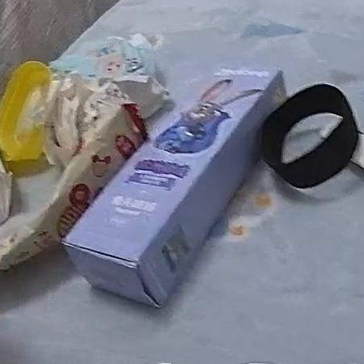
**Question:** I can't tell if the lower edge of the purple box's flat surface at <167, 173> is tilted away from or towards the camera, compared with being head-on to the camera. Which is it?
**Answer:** Towards the camera.

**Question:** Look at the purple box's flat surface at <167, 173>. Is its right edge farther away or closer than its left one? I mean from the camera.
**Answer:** Closer.

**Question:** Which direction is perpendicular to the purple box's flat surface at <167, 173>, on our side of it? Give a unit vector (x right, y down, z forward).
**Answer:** x=-0.27, y=-0.74, z=-0.62

